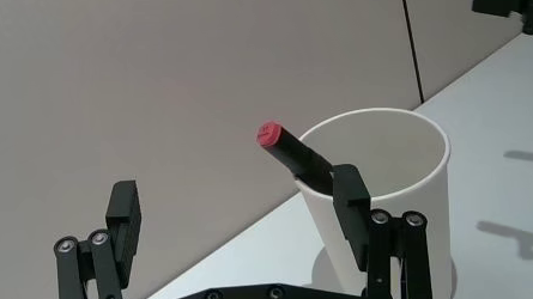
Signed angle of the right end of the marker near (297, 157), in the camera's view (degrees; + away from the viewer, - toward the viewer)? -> 32
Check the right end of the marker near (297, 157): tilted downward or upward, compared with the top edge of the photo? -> down
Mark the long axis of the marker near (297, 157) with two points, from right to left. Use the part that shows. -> (335, 188) and (260, 127)
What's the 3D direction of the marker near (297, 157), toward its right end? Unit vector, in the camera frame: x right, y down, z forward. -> (0.69, 0.54, 0.48)
